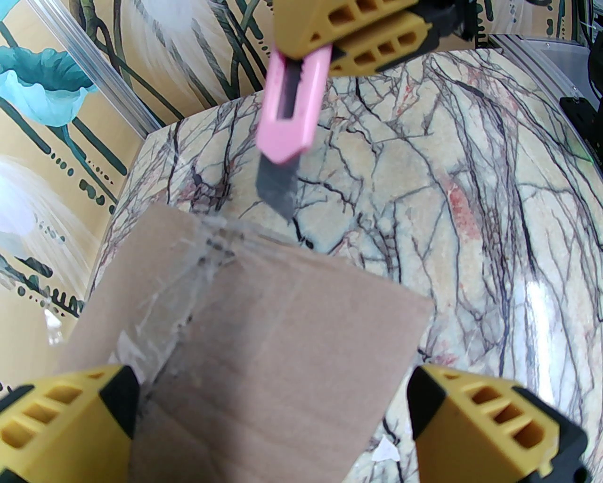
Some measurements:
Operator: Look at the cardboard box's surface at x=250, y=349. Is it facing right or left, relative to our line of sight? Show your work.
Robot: Normal (right, down, forward): (-0.24, -0.48, -0.85)
Result: Left.
